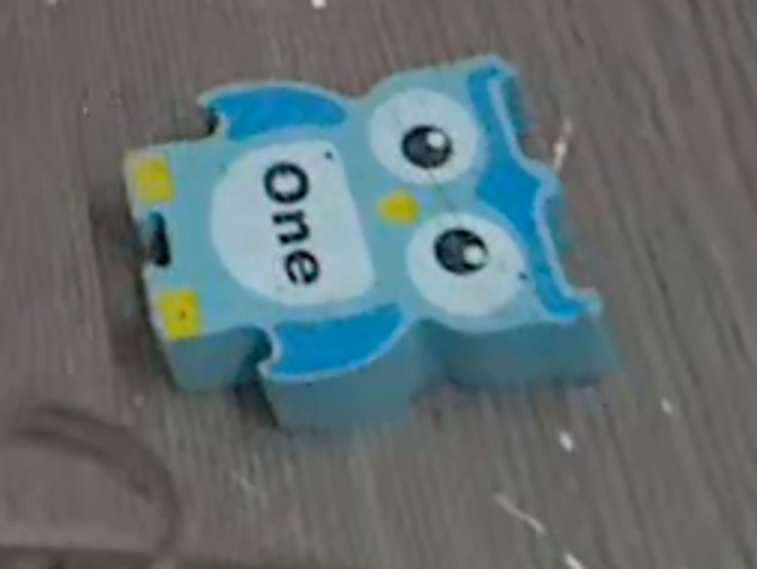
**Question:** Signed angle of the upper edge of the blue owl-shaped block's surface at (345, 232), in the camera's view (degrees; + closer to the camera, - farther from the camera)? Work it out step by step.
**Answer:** Normal (right, down, forward): [-0.11, -0.45, -0.89]
Result: -28

